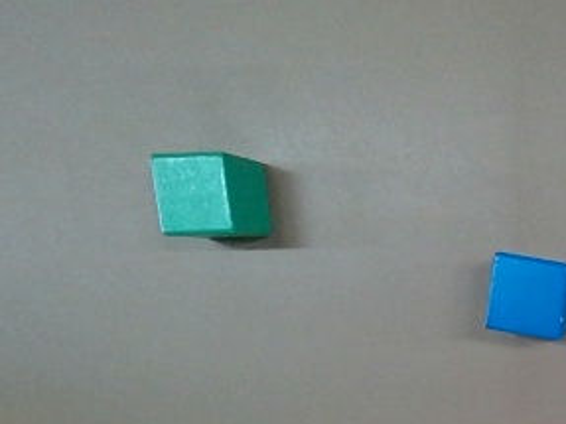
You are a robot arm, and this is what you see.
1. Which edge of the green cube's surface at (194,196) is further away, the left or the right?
left
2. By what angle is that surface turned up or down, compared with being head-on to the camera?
2 degrees up
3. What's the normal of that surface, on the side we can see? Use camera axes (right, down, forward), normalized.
x=-0.42, y=-0.03, z=-0.91
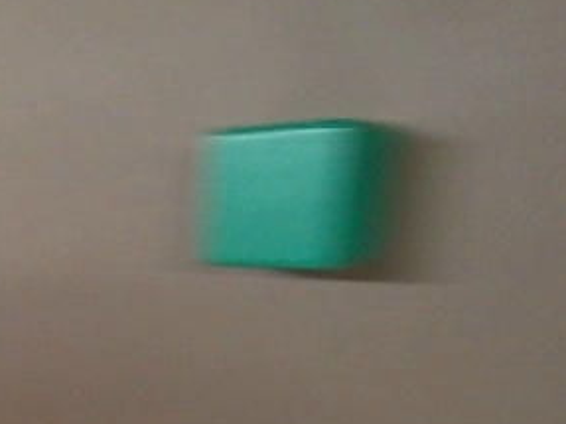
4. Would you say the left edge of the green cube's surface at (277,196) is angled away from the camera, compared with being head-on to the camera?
yes
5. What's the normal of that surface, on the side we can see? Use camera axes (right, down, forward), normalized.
x=-0.32, y=0.03, z=-0.95
